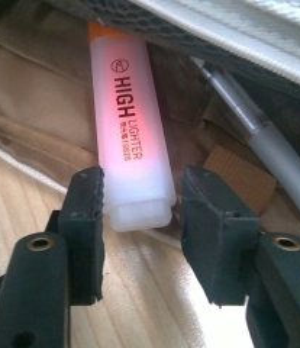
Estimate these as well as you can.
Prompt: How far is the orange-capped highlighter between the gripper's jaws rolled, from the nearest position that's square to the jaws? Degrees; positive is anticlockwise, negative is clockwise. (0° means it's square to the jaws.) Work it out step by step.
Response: Ends: upper x=112, y=19; lower x=146, y=227
Axis, lower to upper (right, down, forward): x=-0.16, y=-0.91, z=0.39
Fingers: x=-0.11, y=-0.30, z=0.95
Result: 9

